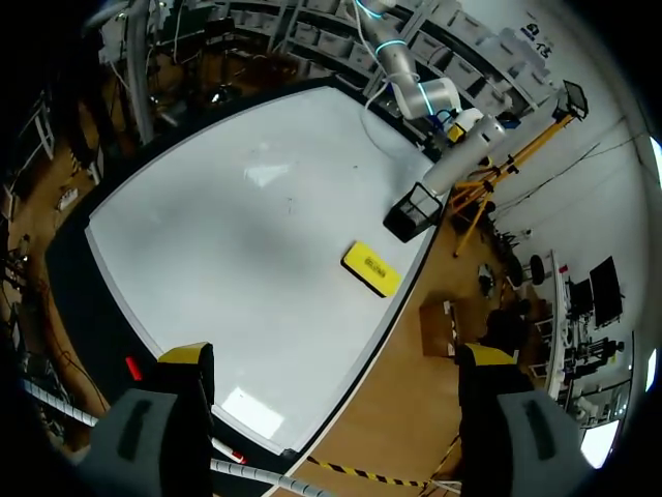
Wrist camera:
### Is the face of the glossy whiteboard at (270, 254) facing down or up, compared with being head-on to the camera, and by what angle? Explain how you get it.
Normal (right, down, forward): (0.34, -0.39, -0.86)
Result: up by 21 degrees

